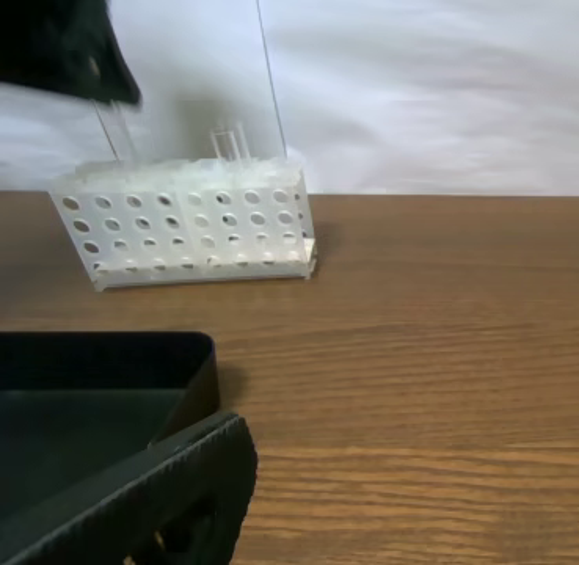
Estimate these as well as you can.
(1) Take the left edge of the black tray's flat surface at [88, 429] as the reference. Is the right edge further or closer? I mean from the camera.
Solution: Closer.
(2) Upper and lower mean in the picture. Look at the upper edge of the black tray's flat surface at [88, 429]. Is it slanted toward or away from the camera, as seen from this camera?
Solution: Away.
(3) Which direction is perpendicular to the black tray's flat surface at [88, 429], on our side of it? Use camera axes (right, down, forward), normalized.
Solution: x=-0.18, y=-0.84, z=-0.52
